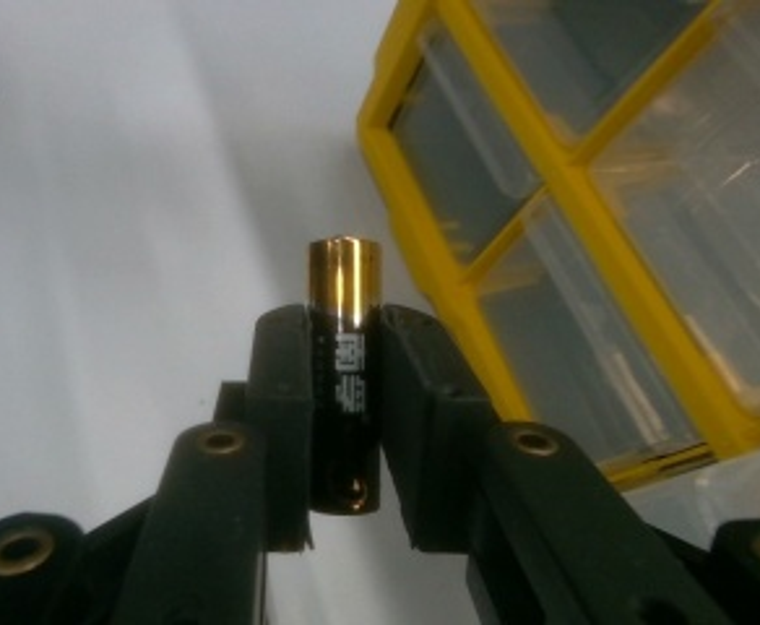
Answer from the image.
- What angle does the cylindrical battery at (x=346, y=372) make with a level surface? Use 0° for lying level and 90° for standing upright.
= 20°
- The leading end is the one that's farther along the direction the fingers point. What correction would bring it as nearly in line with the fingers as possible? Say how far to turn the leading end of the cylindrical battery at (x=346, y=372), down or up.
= turn it 64° down
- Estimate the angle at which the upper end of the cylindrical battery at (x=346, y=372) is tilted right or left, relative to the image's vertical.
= 1° left
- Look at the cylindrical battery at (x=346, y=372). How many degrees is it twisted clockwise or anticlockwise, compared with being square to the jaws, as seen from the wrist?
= 0°
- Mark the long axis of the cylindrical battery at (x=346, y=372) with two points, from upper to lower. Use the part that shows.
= (x=344, y=237) and (x=347, y=514)
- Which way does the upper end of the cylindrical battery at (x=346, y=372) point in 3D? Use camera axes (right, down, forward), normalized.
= (-0.02, -0.99, 0.15)
